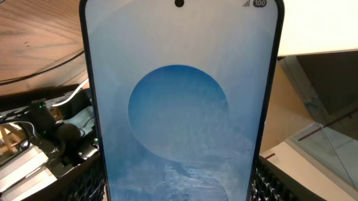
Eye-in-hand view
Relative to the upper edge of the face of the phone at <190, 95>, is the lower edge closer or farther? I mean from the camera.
Farther
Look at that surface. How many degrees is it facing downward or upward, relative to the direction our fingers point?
8° upward
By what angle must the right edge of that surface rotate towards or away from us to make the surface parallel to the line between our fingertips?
Turn it 2° away from us
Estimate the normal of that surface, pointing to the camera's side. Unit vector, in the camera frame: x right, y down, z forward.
(-0.04, 0.31, -0.95)
